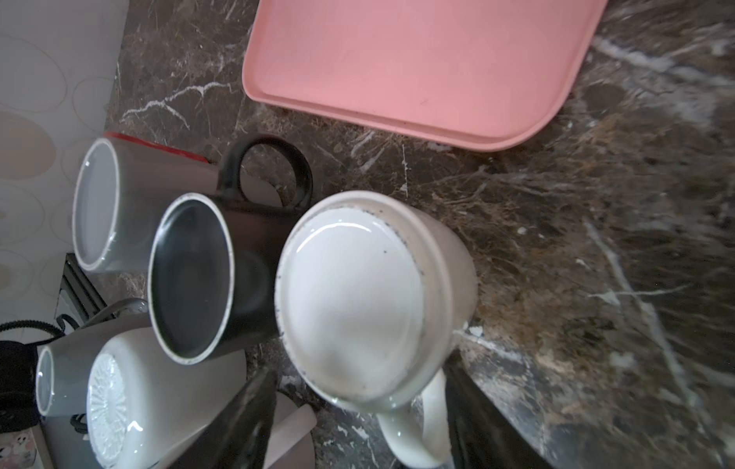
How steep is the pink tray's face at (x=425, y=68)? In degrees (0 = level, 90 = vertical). 0°
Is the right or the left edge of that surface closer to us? right
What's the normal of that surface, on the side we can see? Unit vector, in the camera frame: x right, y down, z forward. (-0.48, -0.06, -0.88)
